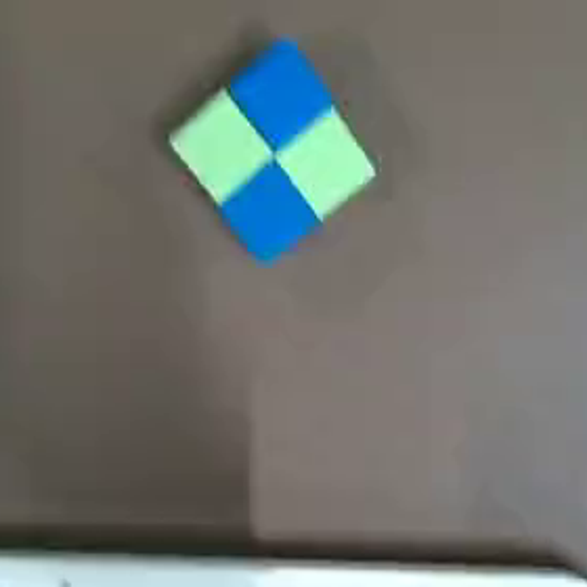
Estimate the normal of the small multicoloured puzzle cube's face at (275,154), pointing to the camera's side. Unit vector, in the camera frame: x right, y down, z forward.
(-0.06, 0.09, -0.99)
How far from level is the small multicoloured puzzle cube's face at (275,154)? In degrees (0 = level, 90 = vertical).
3 deg.
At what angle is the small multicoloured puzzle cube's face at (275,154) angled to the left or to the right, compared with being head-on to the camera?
Left by 4 deg.
